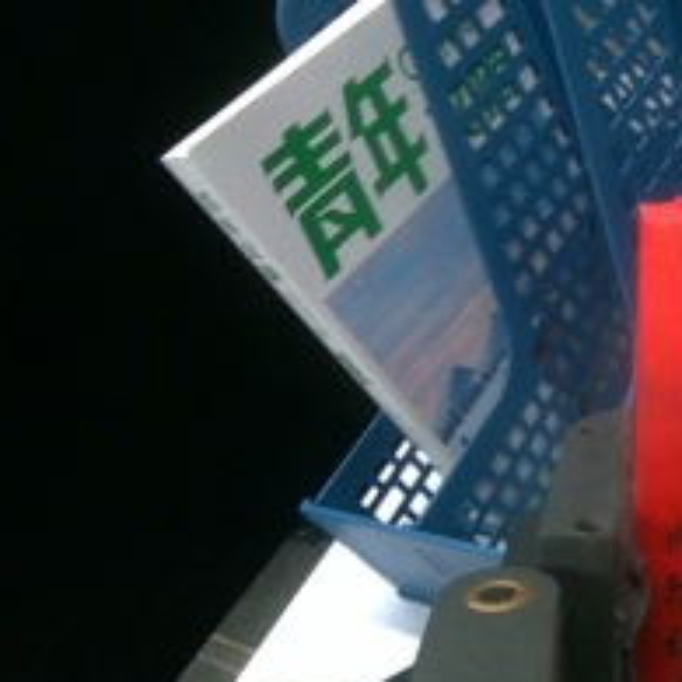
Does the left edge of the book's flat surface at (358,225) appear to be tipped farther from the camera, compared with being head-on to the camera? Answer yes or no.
no
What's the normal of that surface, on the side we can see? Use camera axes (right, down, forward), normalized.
x=0.53, y=0.04, z=-0.85
